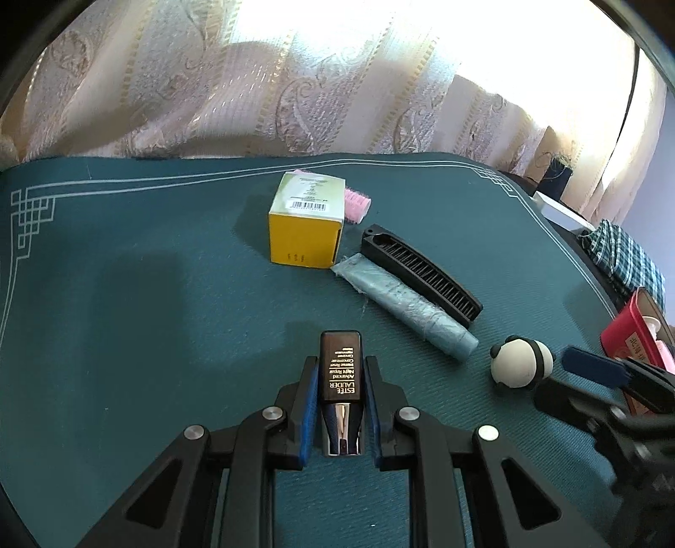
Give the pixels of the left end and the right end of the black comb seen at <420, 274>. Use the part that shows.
<363, 233> and <475, 318>
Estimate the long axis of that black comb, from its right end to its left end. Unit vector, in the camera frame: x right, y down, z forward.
(-0.69, -0.57, 0.45)
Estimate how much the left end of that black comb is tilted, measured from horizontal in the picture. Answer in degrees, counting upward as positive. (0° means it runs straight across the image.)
37
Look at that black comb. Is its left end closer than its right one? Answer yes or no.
no
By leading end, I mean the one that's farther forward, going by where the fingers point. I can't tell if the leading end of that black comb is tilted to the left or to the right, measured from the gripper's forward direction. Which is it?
to the left
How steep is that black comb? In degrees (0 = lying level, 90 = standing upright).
1°
